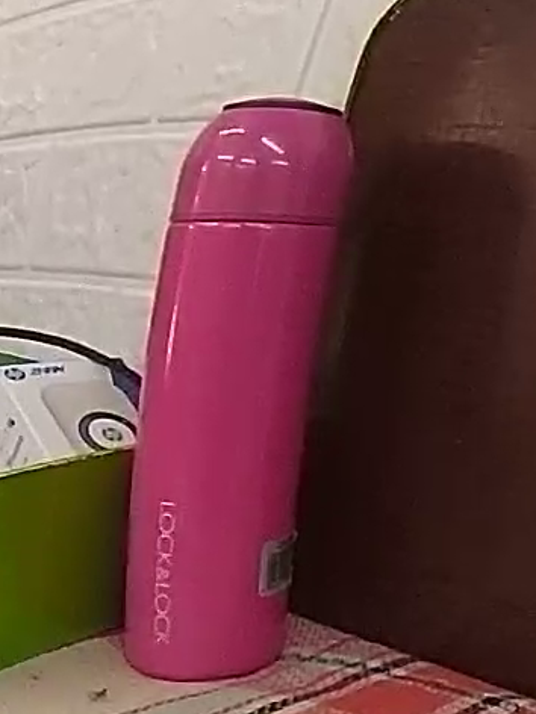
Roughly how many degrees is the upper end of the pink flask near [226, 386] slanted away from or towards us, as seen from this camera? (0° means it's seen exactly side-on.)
5° towards
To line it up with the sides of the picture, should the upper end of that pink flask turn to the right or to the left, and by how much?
turn it 8° left
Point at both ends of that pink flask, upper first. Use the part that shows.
[283, 99] and [206, 678]
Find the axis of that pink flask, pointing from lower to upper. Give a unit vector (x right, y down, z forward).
x=0.08, y=-0.99, z=-0.06
